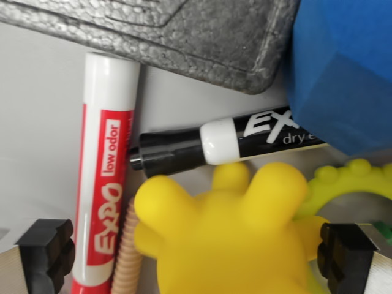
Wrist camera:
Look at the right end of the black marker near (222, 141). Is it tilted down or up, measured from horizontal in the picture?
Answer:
up
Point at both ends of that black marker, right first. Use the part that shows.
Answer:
(320, 122) and (130, 159)
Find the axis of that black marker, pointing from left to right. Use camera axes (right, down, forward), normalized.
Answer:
(0.97, -0.19, -0.12)
